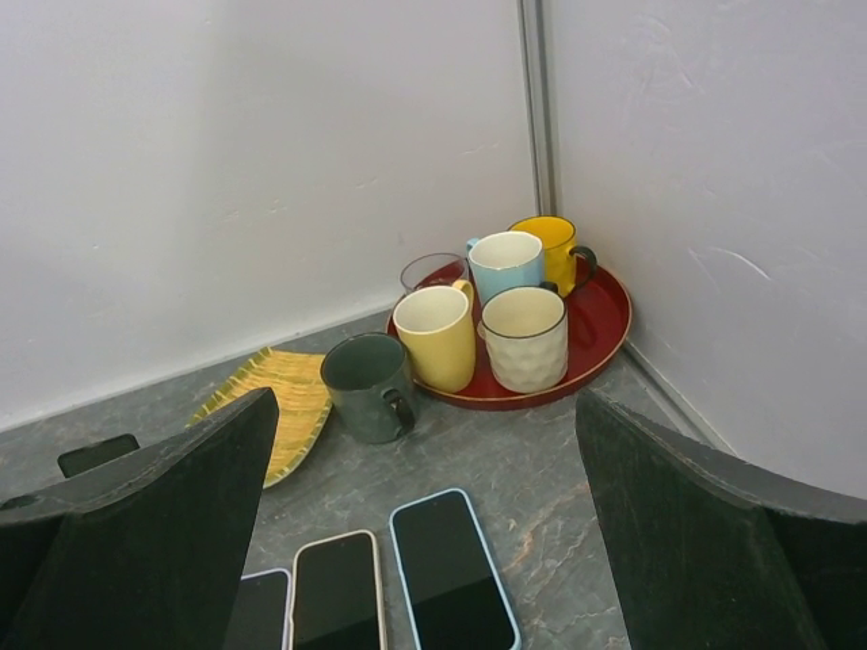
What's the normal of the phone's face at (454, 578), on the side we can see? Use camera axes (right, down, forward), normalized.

[-0.22, -0.77, -0.60]

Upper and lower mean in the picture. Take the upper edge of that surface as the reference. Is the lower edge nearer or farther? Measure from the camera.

Nearer

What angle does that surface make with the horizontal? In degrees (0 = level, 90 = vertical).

1 degree

